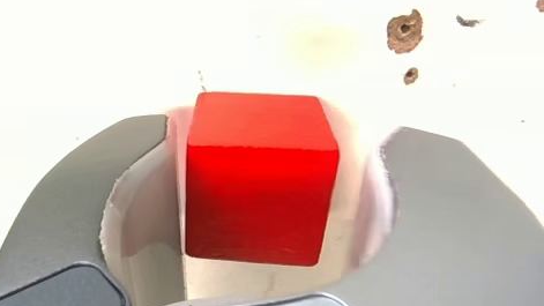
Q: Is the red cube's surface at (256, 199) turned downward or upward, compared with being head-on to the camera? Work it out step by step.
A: Normal (right, down, forward): x=0.19, y=0.38, z=-0.91
Result: Down
